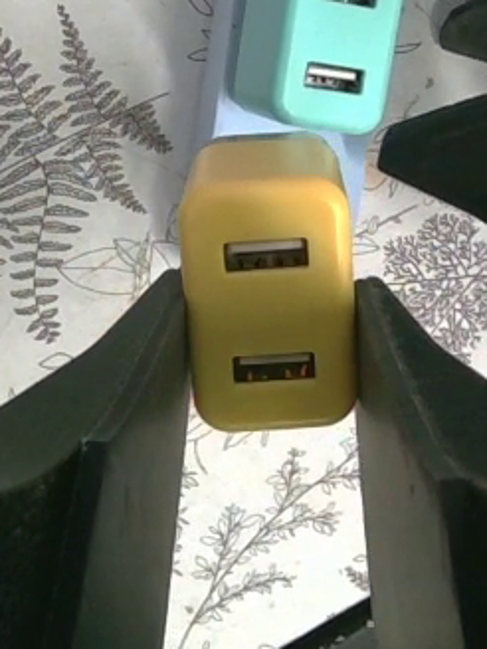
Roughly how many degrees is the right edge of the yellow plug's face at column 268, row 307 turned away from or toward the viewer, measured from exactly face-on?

0 degrees

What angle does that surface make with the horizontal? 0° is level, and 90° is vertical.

16 degrees

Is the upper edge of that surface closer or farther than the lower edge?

closer

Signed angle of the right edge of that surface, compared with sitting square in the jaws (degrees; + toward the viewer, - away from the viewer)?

-1

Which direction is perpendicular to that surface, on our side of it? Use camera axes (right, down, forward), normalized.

x=-0.03, y=0.39, z=-0.92

